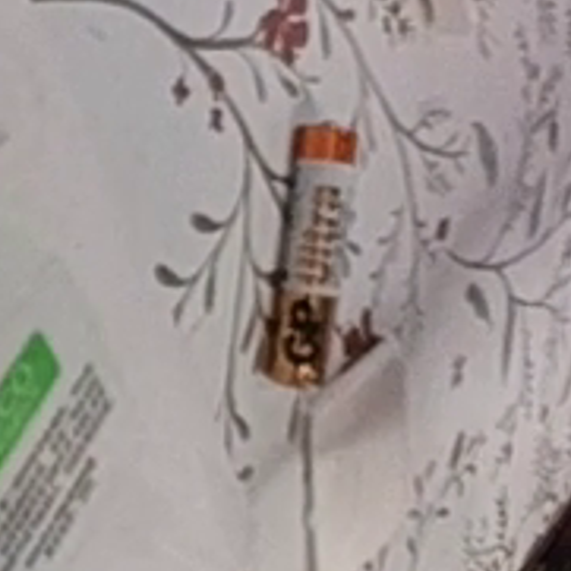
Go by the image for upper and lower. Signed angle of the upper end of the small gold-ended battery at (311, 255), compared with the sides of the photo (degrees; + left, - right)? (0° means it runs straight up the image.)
-7
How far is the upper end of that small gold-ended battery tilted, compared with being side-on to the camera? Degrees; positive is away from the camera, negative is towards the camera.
-3
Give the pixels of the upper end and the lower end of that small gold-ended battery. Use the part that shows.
(324, 123) and (293, 387)
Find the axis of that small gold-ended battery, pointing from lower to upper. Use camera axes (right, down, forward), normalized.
x=0.13, y=-0.99, z=-0.08
